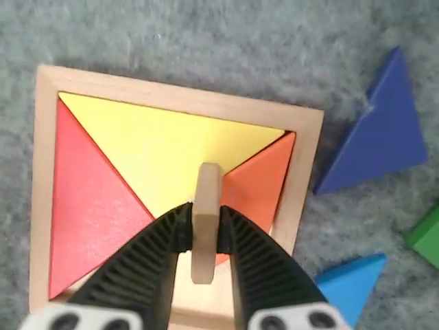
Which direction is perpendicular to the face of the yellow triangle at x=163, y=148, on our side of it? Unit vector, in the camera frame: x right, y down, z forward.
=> x=-0.08, y=0.24, z=-0.97
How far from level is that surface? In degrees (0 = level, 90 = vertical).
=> 2 degrees
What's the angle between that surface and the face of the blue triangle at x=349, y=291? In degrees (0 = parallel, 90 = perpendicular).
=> 1 degree
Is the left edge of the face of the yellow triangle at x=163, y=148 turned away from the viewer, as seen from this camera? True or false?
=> True
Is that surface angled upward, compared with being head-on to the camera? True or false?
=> False
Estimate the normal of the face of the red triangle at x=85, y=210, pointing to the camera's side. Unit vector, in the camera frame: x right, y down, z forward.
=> x=-0.07, y=0.21, z=-0.98
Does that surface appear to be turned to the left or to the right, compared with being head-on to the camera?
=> To the left
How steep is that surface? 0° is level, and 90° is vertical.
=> 0 degrees
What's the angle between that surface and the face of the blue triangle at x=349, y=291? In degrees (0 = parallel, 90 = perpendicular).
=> 2 degrees
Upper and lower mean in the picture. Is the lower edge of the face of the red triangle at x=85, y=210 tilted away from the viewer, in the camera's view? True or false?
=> True
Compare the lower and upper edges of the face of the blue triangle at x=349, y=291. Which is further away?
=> The lower edge
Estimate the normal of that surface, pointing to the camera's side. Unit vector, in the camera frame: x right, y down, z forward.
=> x=-0.10, y=0.23, z=-0.97
